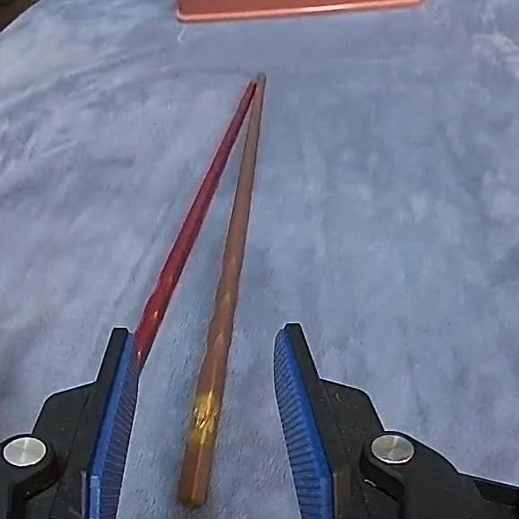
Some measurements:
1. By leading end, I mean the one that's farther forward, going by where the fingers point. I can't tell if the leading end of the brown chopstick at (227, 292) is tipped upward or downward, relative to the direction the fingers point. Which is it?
Upward.
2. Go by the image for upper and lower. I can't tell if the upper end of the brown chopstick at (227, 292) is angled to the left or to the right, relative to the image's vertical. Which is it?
To the right.
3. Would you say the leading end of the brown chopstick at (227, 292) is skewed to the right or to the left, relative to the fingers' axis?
To the right.
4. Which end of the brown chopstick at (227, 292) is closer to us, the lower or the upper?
The lower end.
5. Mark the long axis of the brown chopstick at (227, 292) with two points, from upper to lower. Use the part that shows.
(262, 74) and (188, 507)
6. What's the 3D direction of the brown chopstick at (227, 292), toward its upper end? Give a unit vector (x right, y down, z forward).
[0.10, -0.77, 0.63]
